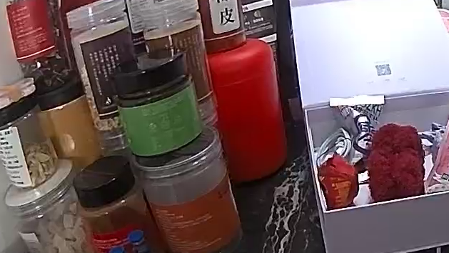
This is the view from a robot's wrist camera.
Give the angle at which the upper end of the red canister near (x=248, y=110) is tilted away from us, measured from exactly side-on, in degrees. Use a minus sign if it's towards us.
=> -19
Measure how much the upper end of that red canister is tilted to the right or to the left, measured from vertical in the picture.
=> 7° left
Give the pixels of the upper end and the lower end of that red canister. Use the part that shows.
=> (x=241, y=40) and (x=258, y=179)
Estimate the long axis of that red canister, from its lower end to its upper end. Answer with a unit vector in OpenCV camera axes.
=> [-0.16, -0.93, -0.34]
